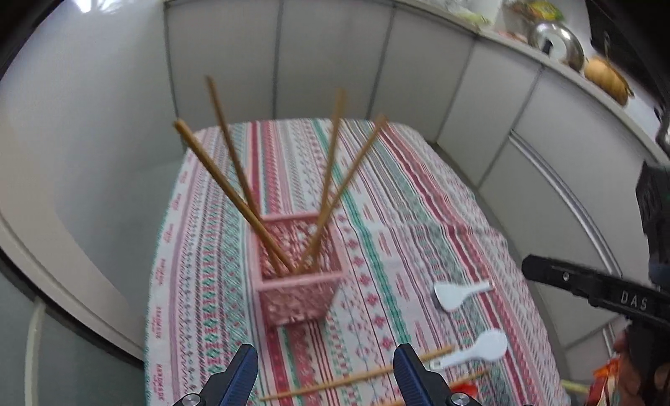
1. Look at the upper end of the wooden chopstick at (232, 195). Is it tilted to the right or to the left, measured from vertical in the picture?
Left
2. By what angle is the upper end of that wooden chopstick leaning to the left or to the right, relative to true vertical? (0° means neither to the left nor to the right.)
Left by 30°
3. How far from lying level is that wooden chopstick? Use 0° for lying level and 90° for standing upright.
55°
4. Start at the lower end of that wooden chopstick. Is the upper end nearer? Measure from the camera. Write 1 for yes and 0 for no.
1
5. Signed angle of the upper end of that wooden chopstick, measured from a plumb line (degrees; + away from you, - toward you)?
23
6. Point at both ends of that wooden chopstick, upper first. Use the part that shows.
(175, 120) and (293, 270)
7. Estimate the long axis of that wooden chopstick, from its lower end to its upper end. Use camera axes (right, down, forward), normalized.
x=-0.42, y=-0.78, z=-0.46
